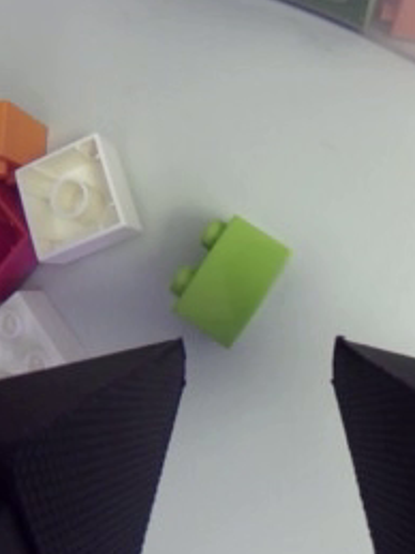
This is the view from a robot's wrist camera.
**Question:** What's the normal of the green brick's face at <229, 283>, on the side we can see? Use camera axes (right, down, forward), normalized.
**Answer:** x=-0.14, y=0.00, z=-0.99

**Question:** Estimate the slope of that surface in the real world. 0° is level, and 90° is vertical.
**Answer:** 1 deg.

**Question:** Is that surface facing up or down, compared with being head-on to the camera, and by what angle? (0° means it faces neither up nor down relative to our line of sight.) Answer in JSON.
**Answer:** {"direction": "down", "degrees": 1}

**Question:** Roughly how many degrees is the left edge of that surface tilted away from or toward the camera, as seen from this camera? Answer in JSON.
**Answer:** {"direction": "away", "degrees": 5}

